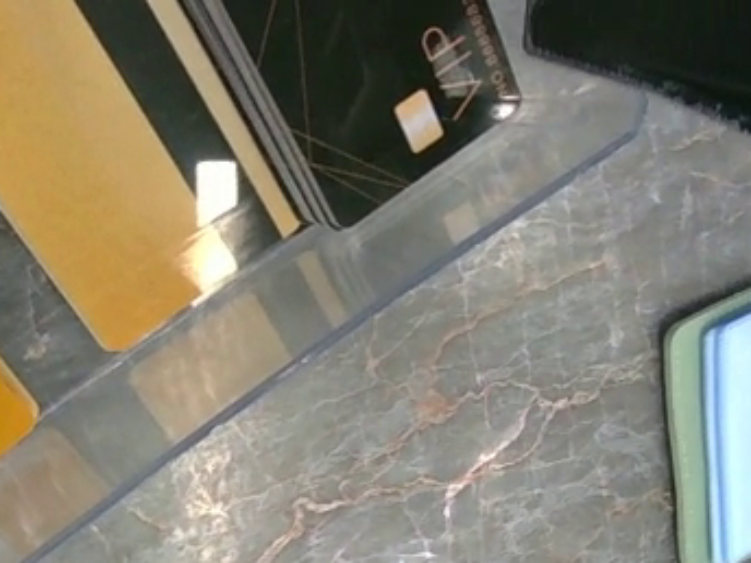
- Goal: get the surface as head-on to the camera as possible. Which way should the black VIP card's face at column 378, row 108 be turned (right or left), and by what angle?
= turn it left by 26°
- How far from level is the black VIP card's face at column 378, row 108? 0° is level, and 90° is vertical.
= 2°
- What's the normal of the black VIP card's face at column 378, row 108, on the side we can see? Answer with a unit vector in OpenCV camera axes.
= x=0.44, y=0.18, z=-0.88
